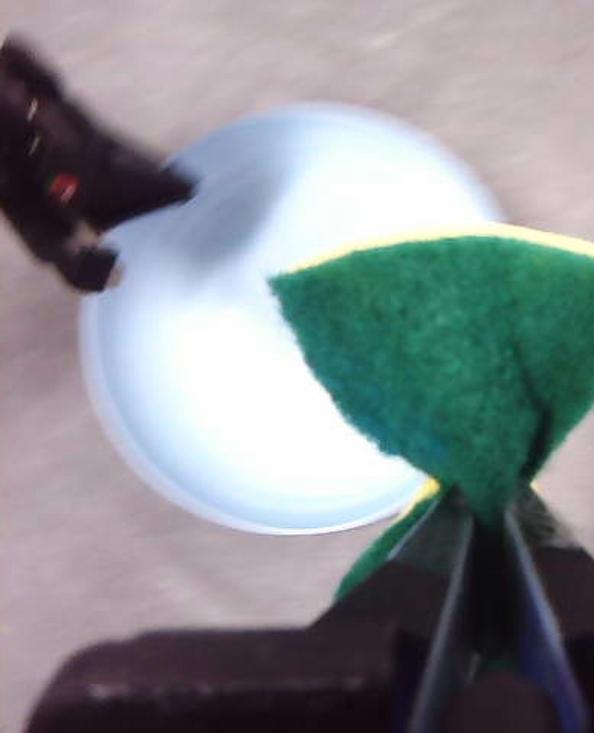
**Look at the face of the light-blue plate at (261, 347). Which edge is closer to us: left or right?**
right

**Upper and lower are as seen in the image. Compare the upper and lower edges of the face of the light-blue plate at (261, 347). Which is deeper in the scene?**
upper

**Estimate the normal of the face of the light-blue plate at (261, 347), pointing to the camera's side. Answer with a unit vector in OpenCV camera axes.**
(-0.22, -0.43, -0.88)

